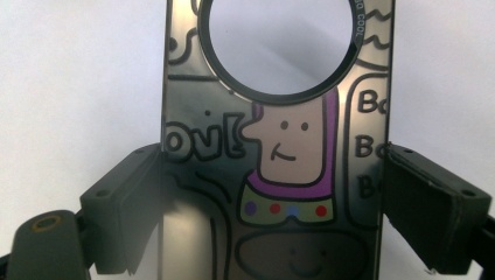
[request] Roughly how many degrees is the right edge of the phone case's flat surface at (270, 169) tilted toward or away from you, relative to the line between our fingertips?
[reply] toward by 4°
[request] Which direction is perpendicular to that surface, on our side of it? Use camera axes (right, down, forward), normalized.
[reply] [-0.06, 0.04, -1.00]
